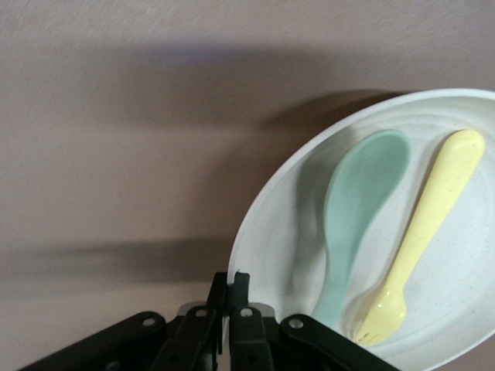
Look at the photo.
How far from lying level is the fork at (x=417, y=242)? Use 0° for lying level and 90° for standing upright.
0°
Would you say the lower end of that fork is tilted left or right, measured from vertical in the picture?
Left
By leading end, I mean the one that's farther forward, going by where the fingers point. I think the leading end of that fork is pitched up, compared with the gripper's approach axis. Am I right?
No
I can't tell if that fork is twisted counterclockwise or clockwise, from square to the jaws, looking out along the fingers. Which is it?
Clockwise
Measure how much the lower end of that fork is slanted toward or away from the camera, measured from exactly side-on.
Away by 25°
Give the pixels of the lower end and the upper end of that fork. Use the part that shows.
(x=366, y=349) and (x=469, y=129)
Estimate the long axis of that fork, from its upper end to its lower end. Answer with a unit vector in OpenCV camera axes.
x=-0.18, y=0.91, z=0.37
